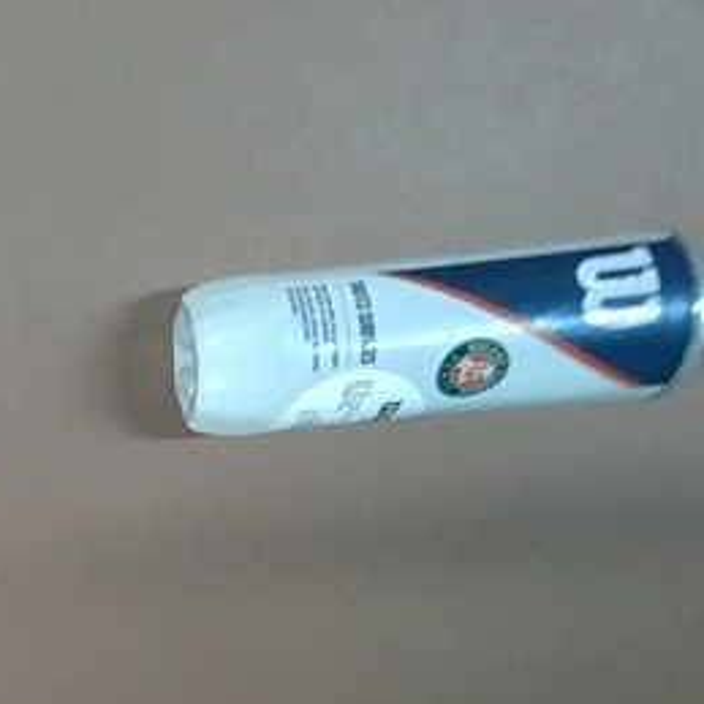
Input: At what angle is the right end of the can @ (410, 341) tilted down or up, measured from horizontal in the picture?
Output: up by 6 degrees
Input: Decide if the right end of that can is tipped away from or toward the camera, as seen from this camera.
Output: away
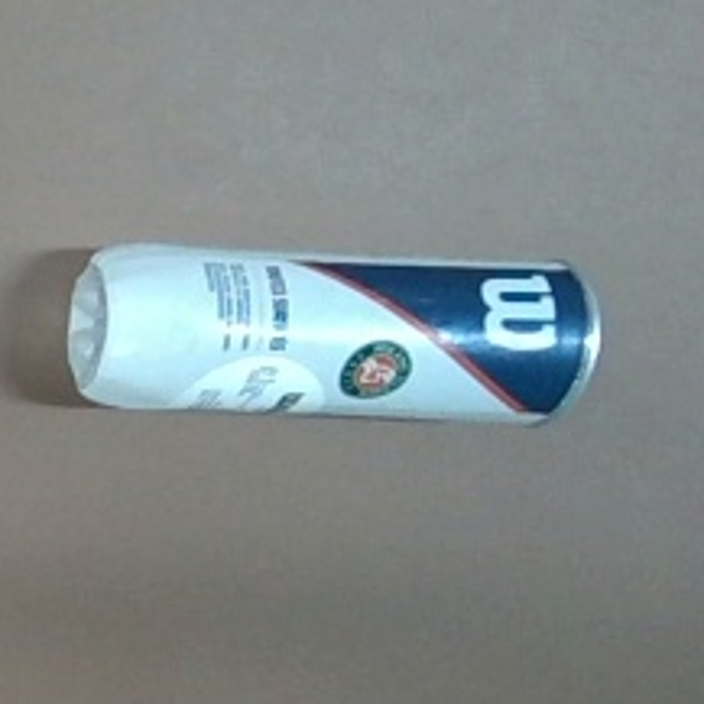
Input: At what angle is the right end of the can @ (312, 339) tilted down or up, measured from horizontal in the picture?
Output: down by 3 degrees
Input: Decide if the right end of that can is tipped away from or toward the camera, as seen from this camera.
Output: away
